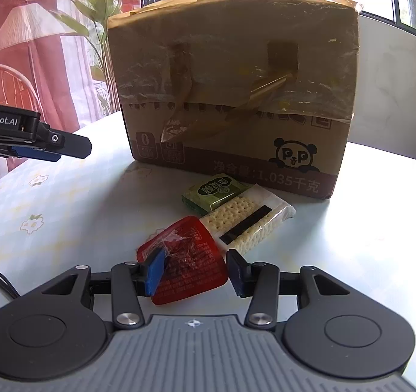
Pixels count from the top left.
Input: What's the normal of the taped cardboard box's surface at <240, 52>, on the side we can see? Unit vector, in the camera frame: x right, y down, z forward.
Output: (-0.43, 0.58, -0.69)
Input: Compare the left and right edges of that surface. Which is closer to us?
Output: the right edge
